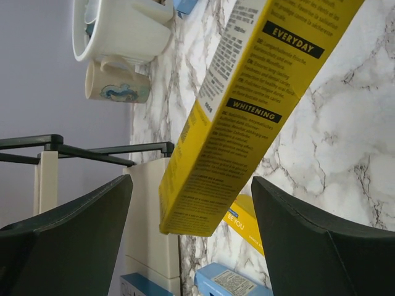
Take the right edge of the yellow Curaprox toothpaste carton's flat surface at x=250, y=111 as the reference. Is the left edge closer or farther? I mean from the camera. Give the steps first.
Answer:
Normal (right, down, forward): (0.14, 0.55, -0.83)
Result: closer
